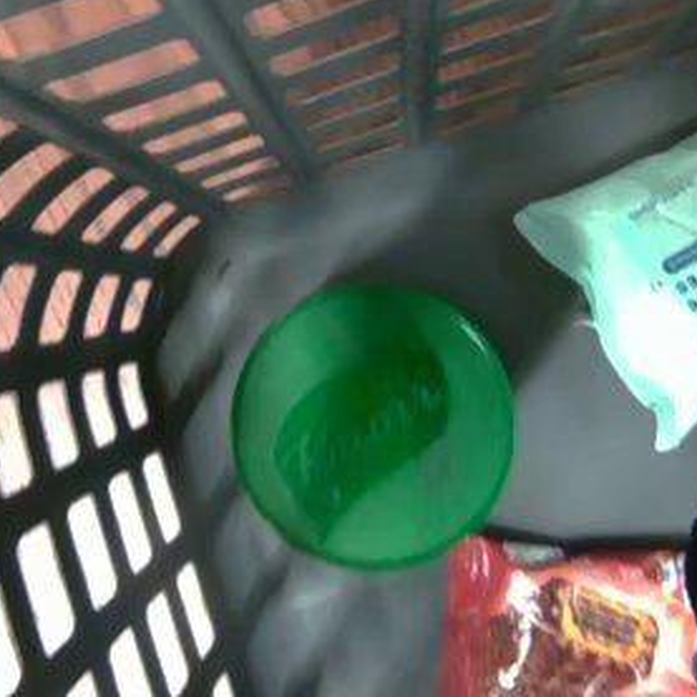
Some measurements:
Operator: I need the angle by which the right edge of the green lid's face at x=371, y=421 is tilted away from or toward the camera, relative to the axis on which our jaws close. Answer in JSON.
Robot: {"direction": "toward", "degrees": 5}
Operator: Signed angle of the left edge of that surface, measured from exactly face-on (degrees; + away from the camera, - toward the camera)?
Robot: 2
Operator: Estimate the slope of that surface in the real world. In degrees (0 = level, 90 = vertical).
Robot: 8°.
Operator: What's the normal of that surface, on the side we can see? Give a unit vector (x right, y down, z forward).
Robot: x=-0.06, y=-0.05, z=-1.00
